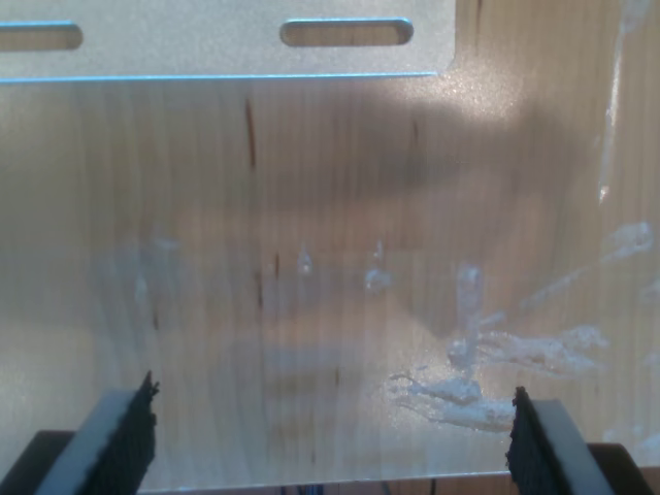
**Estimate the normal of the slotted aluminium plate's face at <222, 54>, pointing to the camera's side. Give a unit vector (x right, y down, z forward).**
(0.07, 0.23, -0.97)

